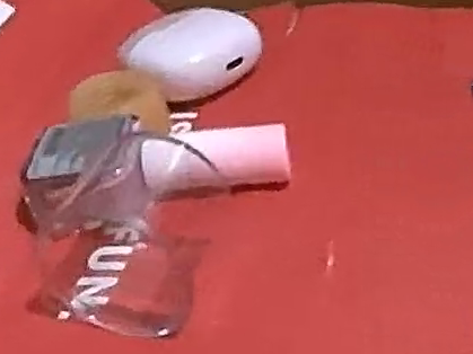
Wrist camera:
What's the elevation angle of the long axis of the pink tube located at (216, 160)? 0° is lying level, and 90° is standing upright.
0°
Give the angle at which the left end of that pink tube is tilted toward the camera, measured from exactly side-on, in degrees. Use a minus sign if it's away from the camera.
-7
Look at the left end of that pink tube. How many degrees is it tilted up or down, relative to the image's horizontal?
down by 7°
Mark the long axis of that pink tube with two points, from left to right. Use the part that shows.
(142, 170) and (289, 152)
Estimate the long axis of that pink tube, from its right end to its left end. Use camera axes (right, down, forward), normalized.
[-0.99, 0.13, 0.10]
